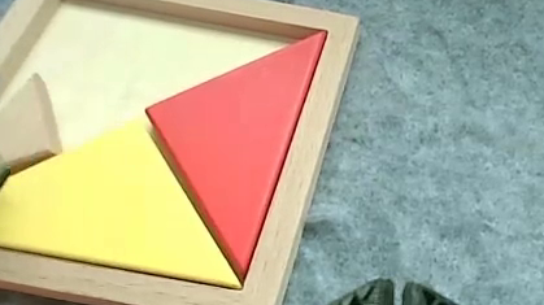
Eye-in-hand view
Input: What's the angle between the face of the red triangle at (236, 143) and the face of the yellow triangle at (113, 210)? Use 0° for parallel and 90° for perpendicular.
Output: 0°.
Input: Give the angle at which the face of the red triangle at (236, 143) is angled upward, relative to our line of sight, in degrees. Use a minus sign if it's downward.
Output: 34
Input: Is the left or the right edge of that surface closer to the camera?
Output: The right edge.
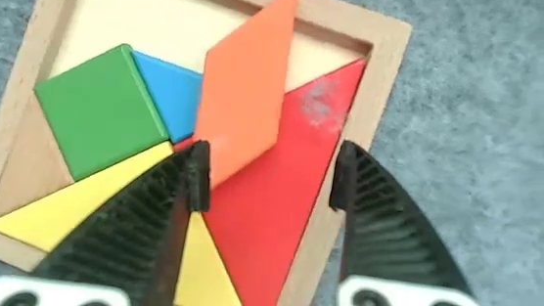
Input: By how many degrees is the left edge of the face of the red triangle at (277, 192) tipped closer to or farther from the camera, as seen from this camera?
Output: 0°.
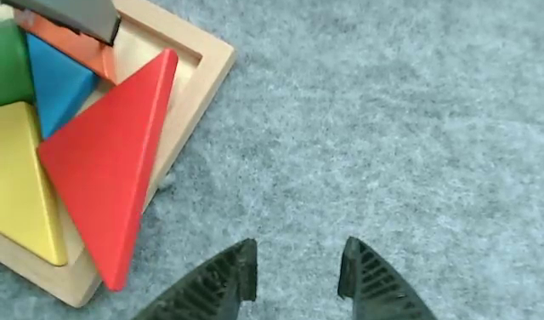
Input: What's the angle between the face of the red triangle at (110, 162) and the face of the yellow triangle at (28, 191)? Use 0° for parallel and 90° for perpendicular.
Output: 16°.
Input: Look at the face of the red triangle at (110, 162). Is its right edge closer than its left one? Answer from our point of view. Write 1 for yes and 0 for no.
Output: 1
